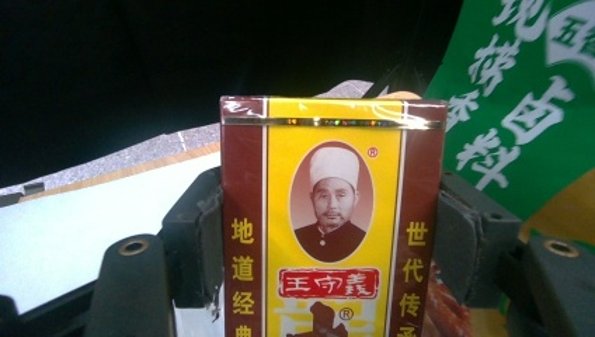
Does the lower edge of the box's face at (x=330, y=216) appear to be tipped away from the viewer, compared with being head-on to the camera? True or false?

True.

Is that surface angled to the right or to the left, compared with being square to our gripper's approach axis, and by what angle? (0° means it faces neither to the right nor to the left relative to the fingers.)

0°.

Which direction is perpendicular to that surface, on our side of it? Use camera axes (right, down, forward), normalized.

x=0.00, y=0.12, z=-0.99

